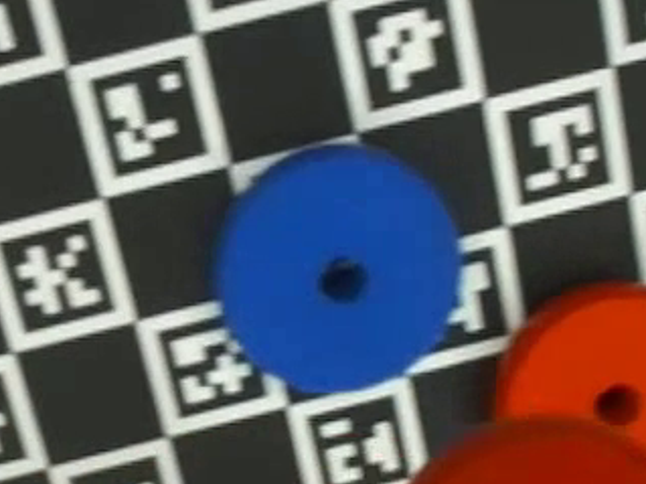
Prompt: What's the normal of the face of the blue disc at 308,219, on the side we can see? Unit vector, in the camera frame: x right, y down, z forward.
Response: x=0.10, y=0.22, z=-0.97

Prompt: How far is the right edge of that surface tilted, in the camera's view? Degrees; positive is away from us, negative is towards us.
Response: 5

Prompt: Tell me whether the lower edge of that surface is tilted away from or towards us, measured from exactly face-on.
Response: away

